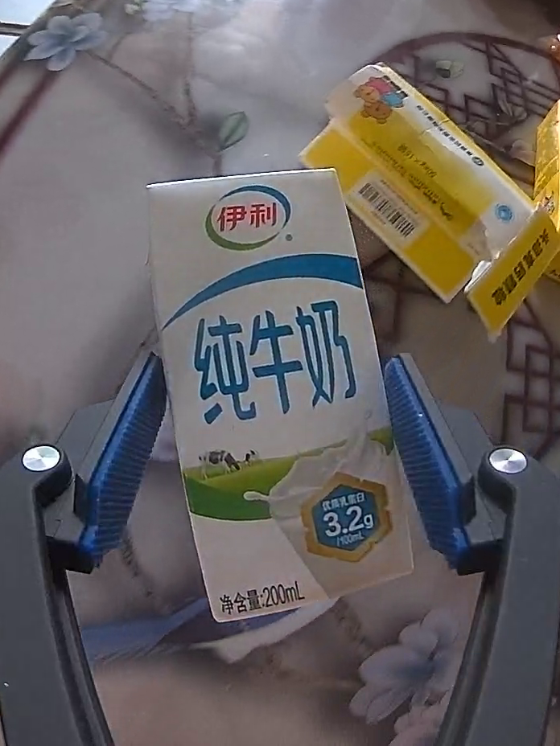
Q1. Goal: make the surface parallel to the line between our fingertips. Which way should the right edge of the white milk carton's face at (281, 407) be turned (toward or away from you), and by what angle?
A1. Turn it toward me by 8 deg.

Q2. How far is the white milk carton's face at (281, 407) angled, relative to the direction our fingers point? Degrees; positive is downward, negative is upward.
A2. -34

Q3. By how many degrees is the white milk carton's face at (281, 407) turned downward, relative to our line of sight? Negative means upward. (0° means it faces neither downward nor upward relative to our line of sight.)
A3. 0

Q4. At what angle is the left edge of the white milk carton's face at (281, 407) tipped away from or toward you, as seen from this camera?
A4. Toward me by 9 deg.

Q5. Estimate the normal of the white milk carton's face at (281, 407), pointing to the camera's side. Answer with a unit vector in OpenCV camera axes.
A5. x=0.16, y=-0.06, z=-0.99

